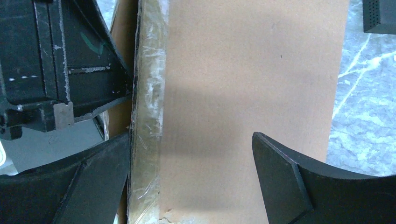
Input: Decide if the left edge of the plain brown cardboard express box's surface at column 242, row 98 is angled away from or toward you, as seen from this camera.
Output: toward
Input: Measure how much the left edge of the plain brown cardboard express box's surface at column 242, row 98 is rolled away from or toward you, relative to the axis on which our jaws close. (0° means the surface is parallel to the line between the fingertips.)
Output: 17 degrees toward
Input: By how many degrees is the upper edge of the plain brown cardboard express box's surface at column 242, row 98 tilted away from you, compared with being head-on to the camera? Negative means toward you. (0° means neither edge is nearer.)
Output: -2
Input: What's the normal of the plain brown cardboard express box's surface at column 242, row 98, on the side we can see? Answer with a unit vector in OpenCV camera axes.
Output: x=0.27, y=0.10, z=-0.96
